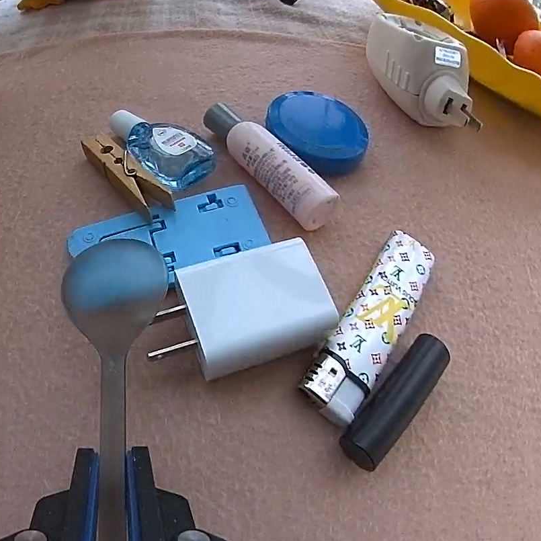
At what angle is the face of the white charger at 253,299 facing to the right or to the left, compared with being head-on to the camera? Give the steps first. Normal (right, down, forward): [0.10, -0.49, -0.86]
Result: 4° to the right.
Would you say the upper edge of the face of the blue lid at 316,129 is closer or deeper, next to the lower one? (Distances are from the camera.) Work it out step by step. Normal (right, down, forward): [0.15, -0.43, -0.89]
Result: Deeper.
